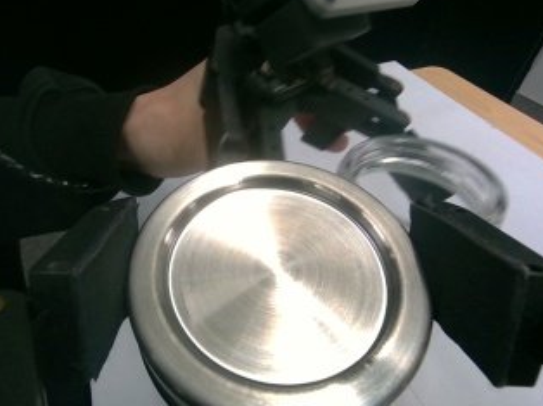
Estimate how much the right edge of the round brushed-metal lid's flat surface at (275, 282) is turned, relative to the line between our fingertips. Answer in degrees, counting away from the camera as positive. 3
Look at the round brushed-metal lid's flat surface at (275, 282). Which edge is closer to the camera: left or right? The left edge
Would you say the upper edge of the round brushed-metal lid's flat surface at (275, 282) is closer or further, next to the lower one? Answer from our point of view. Further
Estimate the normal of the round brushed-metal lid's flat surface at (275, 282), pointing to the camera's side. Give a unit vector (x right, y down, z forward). [0.12, -0.55, -0.83]
